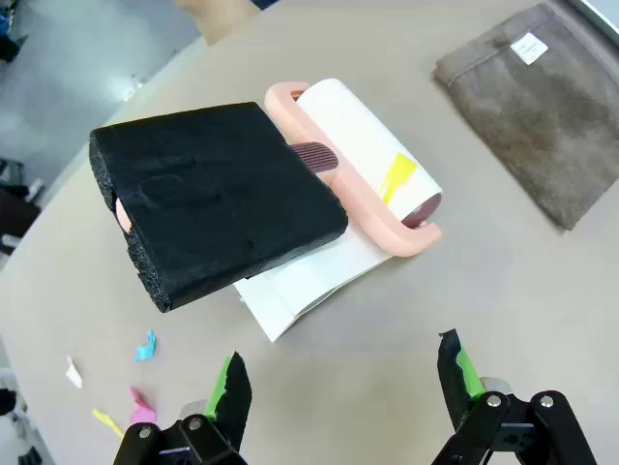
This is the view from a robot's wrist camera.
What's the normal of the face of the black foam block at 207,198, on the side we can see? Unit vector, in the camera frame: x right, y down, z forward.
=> [0.42, -0.52, -0.74]
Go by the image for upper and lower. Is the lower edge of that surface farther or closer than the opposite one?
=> Closer.
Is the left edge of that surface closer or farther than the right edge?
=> Closer.
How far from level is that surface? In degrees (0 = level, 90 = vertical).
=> 43°.
